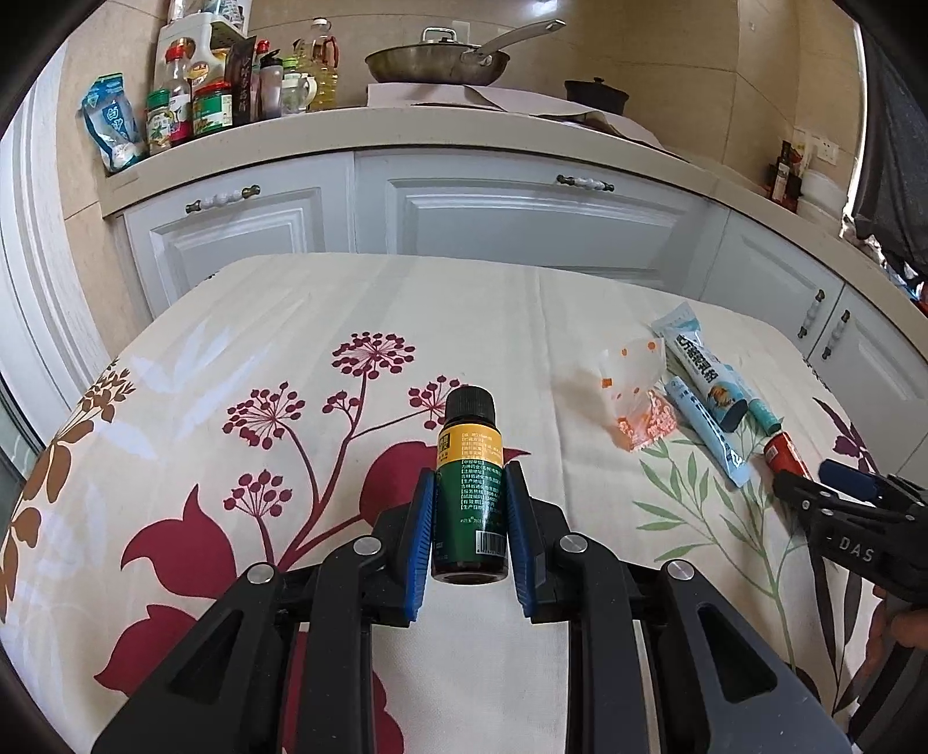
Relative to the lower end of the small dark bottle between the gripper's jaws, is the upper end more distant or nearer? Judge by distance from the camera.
more distant
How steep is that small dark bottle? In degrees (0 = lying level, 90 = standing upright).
6°
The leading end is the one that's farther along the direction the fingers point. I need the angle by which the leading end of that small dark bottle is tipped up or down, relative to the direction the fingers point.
up by 32°
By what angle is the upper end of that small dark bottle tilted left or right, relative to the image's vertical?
left by 1°
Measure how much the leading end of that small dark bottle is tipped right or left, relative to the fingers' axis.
0°
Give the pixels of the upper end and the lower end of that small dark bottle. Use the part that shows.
(469, 385) and (471, 584)
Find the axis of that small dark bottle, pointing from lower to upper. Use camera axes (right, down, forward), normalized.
(0.00, -0.72, 0.70)
